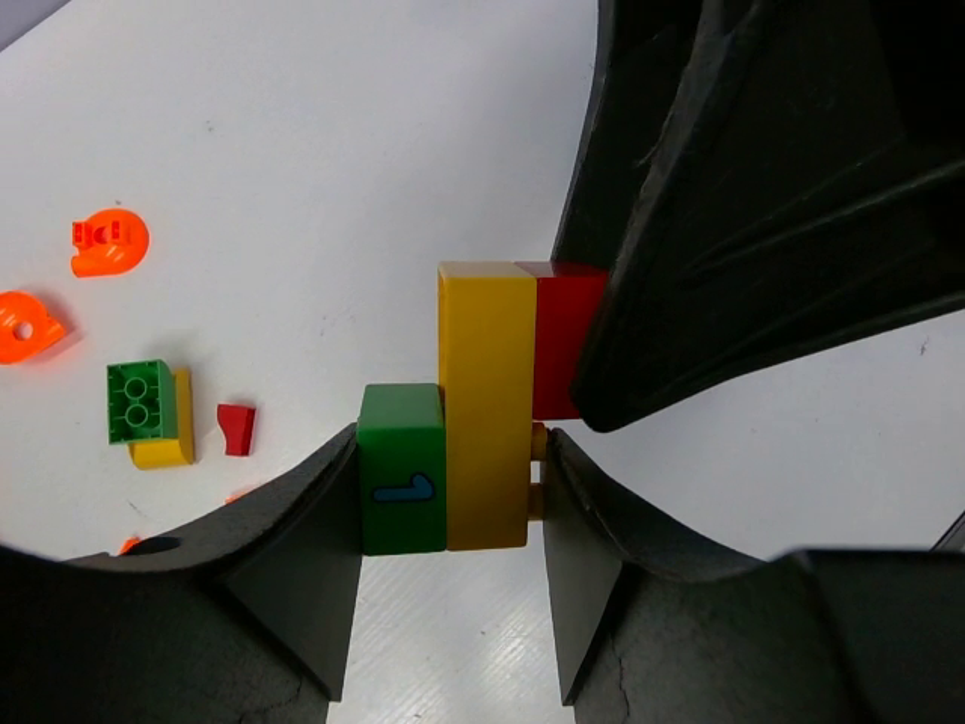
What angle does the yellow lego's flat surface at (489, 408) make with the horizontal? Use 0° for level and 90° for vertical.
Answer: 25 degrees
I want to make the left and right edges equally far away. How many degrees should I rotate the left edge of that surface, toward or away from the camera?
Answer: Turn it 8 degrees away from the camera
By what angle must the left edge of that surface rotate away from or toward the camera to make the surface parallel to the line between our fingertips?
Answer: Turn it 7 degrees away from the camera
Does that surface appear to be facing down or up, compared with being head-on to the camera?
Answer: Down
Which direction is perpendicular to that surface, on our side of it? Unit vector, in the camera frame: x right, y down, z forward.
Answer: [0.11, 0.27, -0.96]
